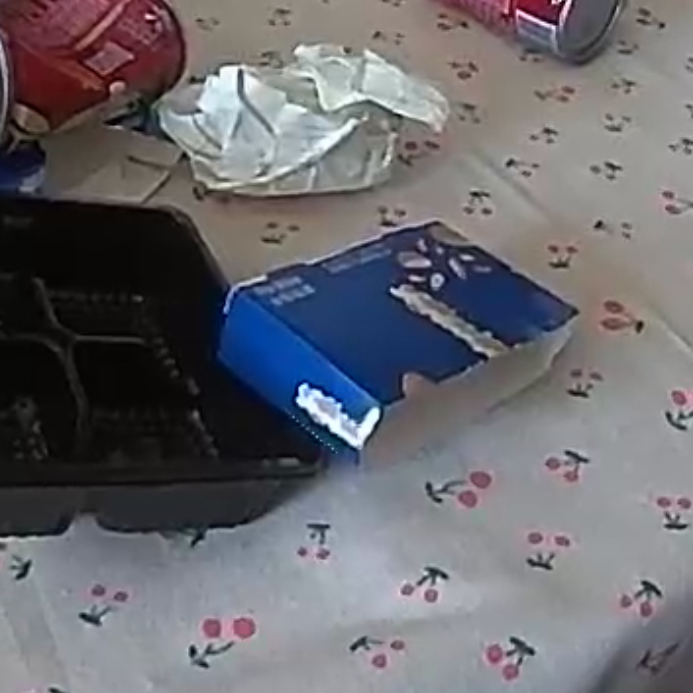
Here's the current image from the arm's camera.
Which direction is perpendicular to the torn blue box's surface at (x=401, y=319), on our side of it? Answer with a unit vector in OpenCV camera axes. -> (0.25, -0.80, -0.55)
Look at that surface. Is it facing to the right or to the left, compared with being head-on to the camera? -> To the right.
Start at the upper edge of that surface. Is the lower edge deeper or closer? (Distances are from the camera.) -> Closer.
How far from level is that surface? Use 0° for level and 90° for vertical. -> 16°.
